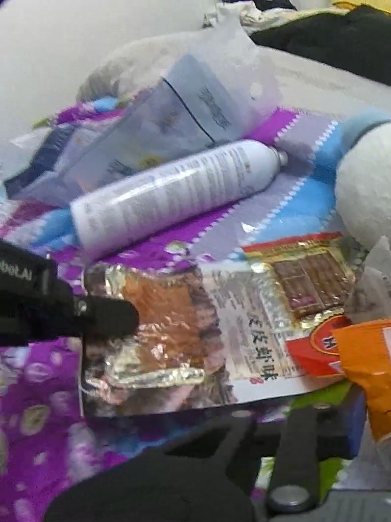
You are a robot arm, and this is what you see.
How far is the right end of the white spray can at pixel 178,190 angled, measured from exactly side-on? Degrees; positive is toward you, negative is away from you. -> -17
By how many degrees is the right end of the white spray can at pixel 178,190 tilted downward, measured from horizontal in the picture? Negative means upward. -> -22
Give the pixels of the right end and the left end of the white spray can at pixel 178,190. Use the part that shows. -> 285,154 and 78,237
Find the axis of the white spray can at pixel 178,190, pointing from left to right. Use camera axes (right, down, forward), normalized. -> x=0.88, y=-0.41, z=0.24
